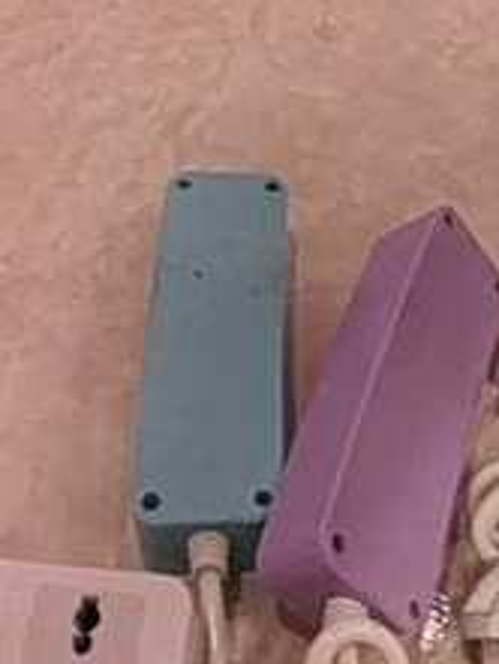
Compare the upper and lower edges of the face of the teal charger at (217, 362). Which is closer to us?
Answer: the lower edge
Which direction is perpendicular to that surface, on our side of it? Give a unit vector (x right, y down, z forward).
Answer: [0.02, -0.69, -0.73]
